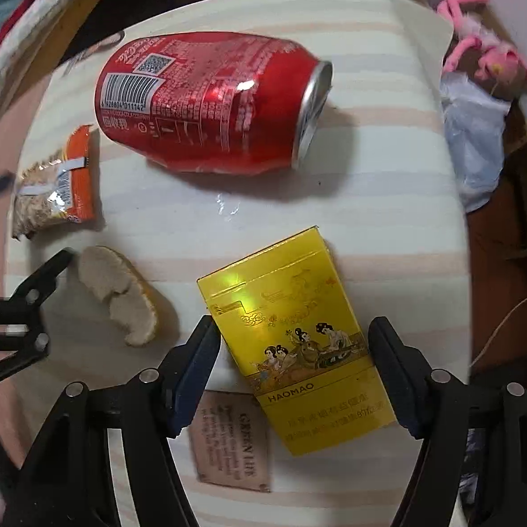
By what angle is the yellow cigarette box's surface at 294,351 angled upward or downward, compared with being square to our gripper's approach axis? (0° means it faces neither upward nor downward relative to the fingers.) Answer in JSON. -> {"direction": "up", "degrees": 16}
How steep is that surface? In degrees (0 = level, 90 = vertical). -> 7°.
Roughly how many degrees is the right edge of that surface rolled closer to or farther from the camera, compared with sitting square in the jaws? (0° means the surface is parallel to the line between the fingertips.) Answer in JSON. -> {"direction": "closer", "degrees": 1}
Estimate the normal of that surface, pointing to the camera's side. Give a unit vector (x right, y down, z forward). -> x=-0.13, y=0.03, z=-0.99
